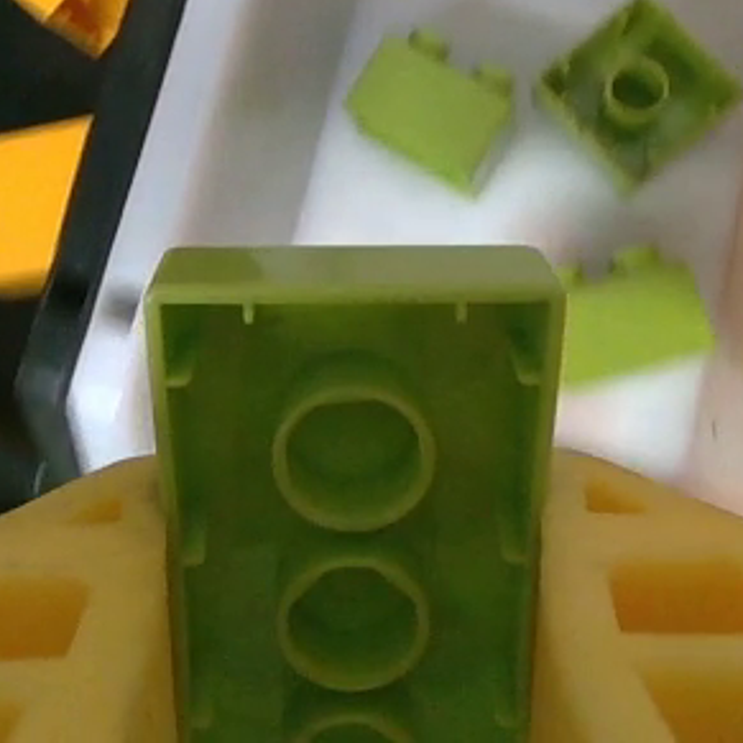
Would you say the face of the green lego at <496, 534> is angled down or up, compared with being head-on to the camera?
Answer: down
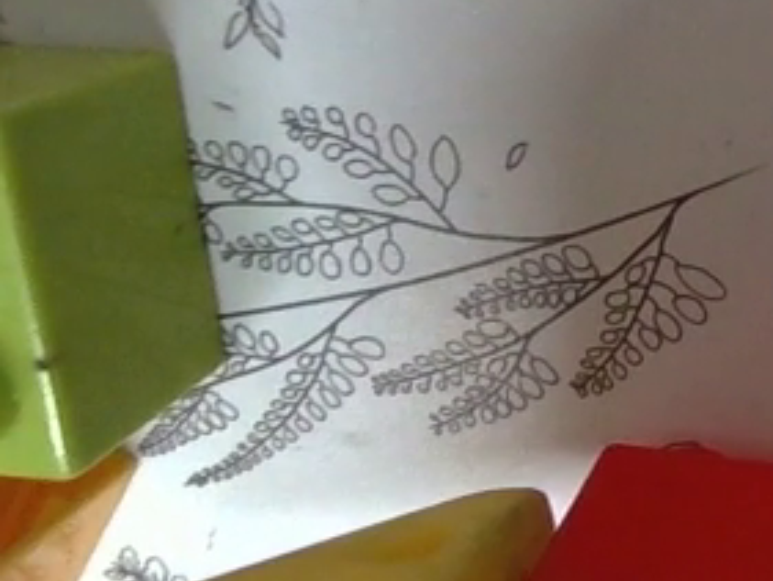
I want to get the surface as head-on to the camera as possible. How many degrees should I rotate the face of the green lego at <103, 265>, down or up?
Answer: turn it 14 degrees up
